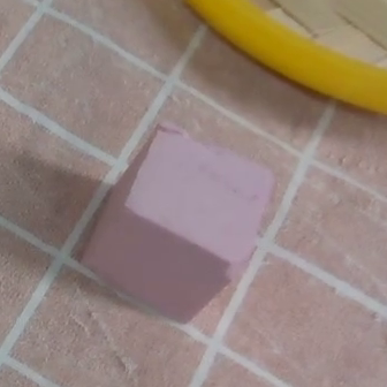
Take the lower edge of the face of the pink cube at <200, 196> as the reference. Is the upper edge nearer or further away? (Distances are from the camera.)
Further away
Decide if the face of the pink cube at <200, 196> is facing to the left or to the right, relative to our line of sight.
Right
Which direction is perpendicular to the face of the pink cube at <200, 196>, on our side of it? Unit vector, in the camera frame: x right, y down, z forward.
(0.40, -0.51, -0.77)
